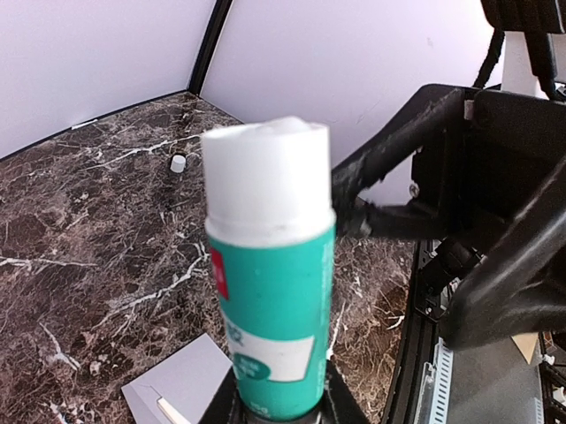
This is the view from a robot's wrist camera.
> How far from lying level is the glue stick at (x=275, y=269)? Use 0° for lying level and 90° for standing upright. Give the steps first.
Ends: lower (x=288, y=420); upper (x=263, y=118)
Axis, upper to lower (right, down, forward): (0.06, 0.94, 0.34)
Up: (0.39, -0.69, -0.61)
Result: 56°
